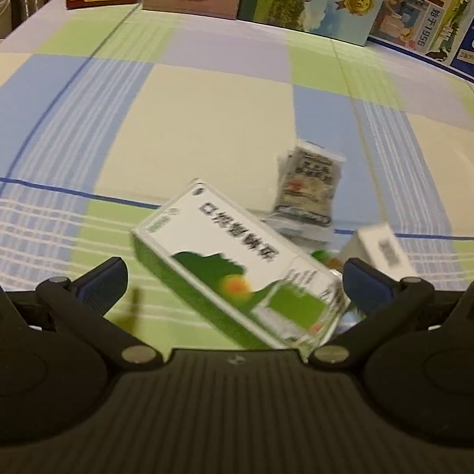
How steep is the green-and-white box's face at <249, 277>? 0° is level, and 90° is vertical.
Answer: 1°
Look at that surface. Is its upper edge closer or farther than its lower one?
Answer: farther
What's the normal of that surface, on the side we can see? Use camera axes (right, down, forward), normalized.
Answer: [0.19, -0.50, -0.85]
